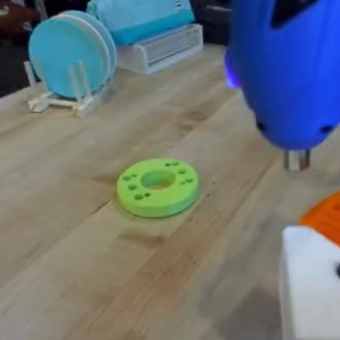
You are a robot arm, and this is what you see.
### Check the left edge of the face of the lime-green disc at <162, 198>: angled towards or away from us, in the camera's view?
away

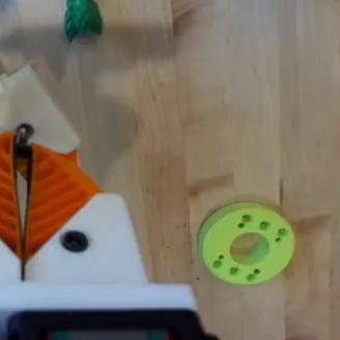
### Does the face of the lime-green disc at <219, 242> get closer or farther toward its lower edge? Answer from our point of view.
farther

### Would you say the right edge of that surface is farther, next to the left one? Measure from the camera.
yes

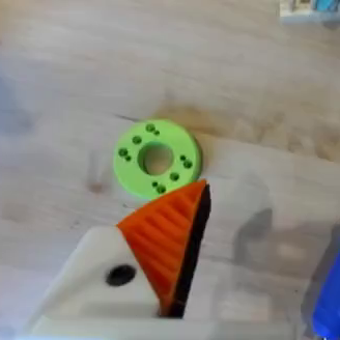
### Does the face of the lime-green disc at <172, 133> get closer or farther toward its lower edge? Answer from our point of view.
closer

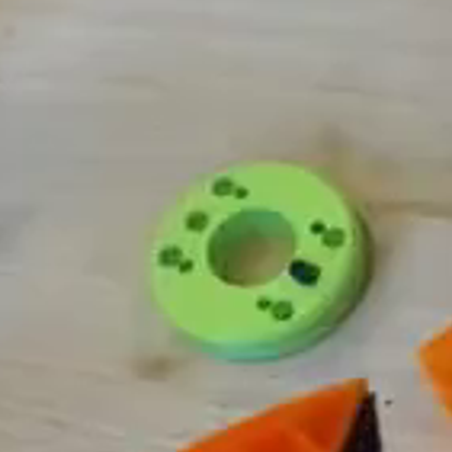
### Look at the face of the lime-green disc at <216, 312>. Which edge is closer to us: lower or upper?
lower

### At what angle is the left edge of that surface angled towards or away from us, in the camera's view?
23 degrees away

